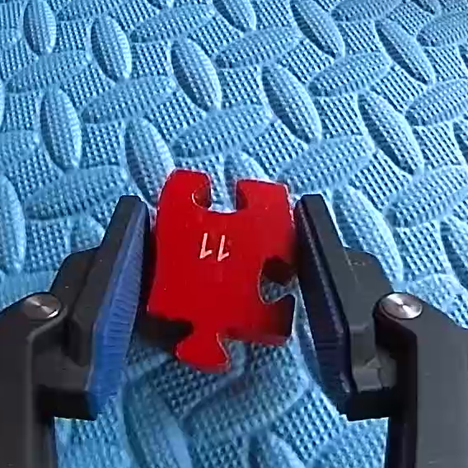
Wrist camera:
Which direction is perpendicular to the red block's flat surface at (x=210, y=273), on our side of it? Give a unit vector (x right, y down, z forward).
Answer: [-0.06, -0.26, -0.96]
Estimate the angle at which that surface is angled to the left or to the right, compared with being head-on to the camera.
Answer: left by 6°
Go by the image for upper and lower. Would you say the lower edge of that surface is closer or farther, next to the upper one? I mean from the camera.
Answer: closer
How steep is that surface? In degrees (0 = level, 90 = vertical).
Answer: 7°
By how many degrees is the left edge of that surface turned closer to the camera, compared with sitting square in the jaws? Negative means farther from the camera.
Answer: -5
